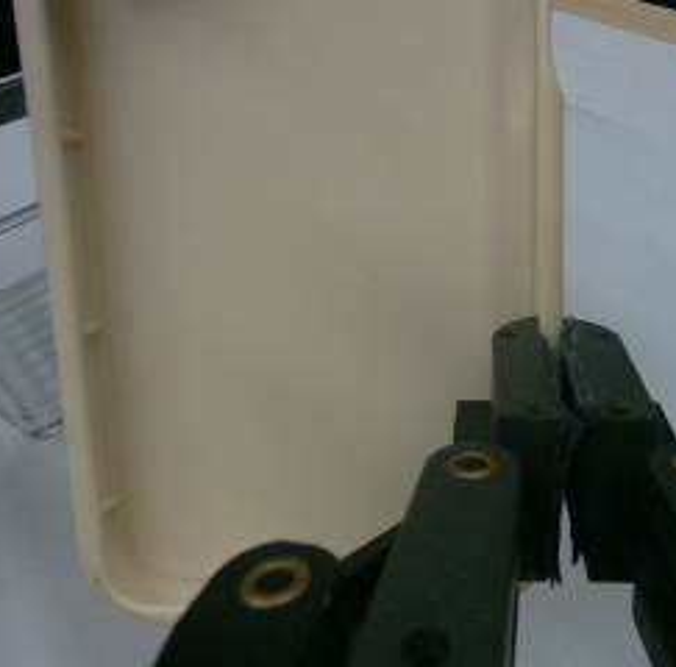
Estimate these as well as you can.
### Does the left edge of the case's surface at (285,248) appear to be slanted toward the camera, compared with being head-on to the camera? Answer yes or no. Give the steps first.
Normal (right, down, forward): x=-0.22, y=0.08, z=-0.97
Result: No.

